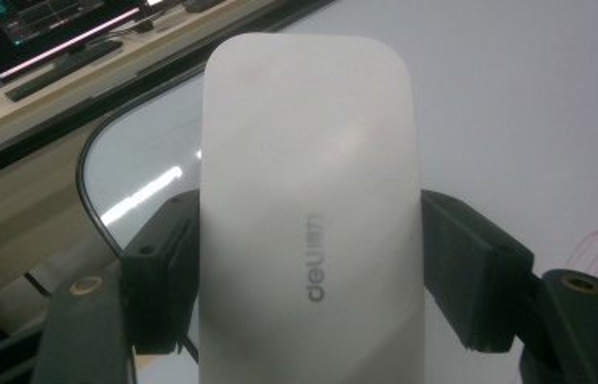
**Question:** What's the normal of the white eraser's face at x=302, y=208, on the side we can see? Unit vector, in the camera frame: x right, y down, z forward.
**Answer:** x=0.09, y=-0.17, z=-0.98

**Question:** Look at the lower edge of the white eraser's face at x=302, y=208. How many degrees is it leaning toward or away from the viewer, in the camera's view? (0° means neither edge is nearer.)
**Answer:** toward by 7°

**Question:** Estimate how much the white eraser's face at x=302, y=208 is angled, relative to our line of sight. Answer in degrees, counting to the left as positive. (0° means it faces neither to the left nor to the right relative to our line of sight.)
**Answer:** -6

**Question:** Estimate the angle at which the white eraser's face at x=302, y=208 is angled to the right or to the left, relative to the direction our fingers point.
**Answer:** right by 2°

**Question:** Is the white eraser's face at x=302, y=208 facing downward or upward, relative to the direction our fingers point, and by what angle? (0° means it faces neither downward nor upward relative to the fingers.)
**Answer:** up by 28°

